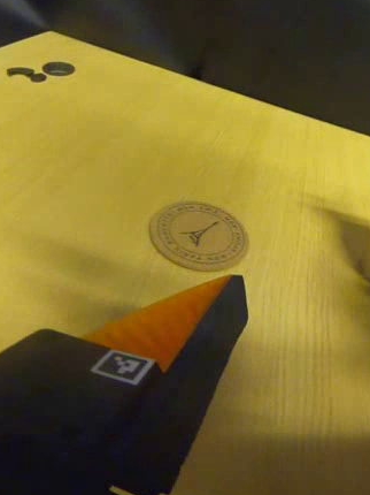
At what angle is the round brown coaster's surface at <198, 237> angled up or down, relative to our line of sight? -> 37 deg up
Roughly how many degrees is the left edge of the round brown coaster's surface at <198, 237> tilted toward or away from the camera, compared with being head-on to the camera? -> 10 deg toward the camera
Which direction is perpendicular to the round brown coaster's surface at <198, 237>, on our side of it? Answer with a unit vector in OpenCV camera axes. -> x=0.11, y=-0.57, z=-0.81
